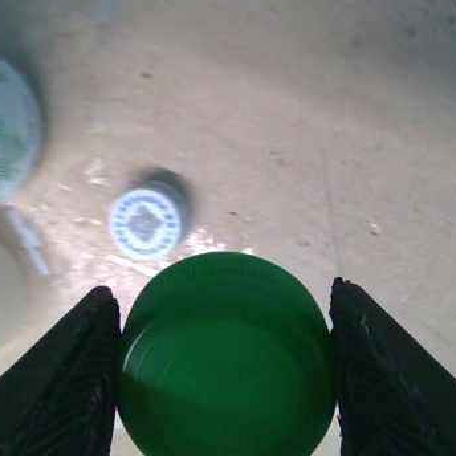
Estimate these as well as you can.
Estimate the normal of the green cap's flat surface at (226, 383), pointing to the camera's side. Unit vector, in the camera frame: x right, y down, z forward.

(0.00, 0.25, -0.97)

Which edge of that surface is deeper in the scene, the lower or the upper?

lower

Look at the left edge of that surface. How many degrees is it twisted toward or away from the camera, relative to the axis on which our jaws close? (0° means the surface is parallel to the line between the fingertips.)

0 degrees

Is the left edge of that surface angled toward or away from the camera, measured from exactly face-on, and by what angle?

0 degrees

